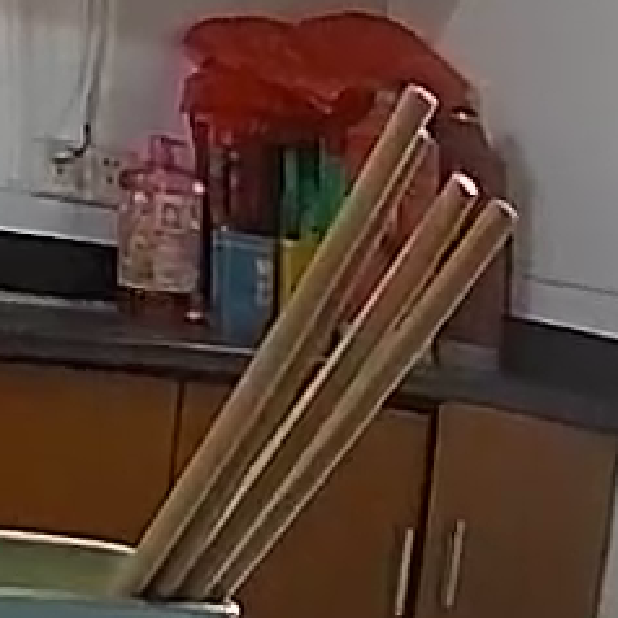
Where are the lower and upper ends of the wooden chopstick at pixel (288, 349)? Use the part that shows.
(133, 600) and (429, 93)
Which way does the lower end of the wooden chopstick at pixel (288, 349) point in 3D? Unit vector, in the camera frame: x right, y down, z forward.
x=-0.54, y=0.84, z=0.04
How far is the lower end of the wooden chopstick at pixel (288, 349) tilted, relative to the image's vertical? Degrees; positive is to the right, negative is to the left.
-30
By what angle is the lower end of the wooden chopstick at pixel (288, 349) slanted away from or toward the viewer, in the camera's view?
Away from the viewer by 4 degrees
